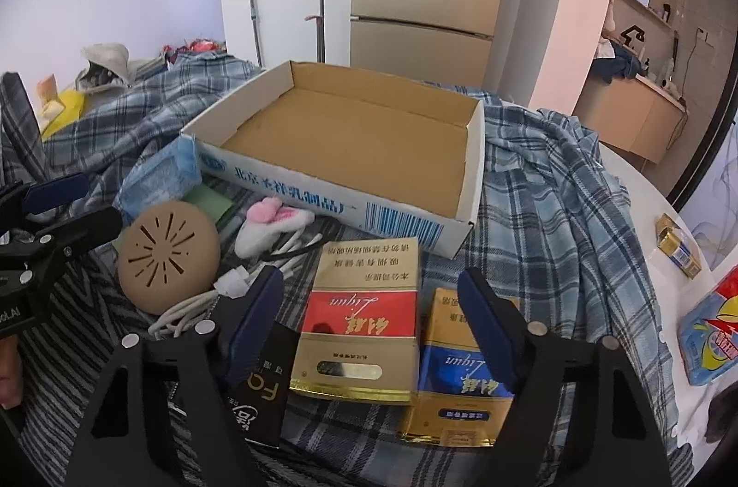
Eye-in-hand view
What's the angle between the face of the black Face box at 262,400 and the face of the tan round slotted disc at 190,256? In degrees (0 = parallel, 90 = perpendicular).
41 degrees
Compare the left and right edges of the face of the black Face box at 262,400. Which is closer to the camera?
left
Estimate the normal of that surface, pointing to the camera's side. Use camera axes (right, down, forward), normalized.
(0.74, -0.44, -0.51)
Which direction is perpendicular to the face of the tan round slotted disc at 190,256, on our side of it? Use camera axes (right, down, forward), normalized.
(0.13, -0.49, -0.86)
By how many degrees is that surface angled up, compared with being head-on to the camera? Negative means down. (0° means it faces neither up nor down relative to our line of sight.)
29
